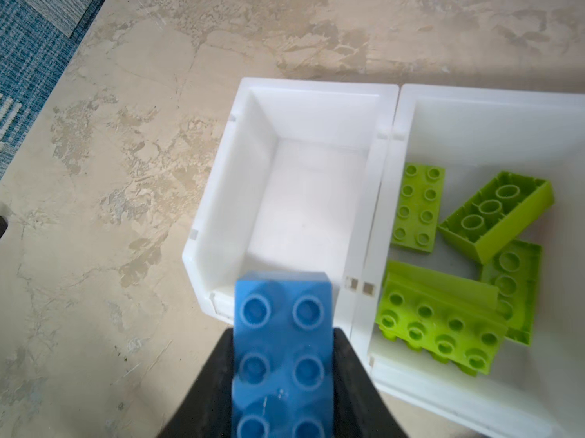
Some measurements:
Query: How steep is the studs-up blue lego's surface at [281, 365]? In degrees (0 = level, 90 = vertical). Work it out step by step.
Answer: Normal (right, down, forward): [0.08, -0.13, -0.99]
Up: [-0.26, -0.22, -0.94]
Result: 20°.
